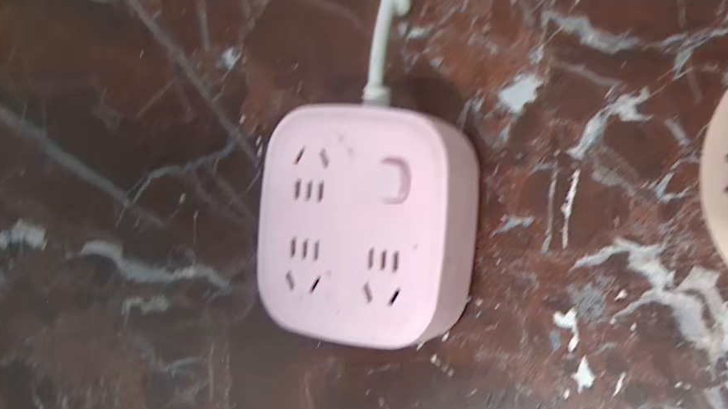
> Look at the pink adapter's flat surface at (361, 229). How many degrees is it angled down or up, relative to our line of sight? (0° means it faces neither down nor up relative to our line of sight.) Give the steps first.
Normal (right, down, forward): (-0.64, -0.03, -0.77)
Result: 0°
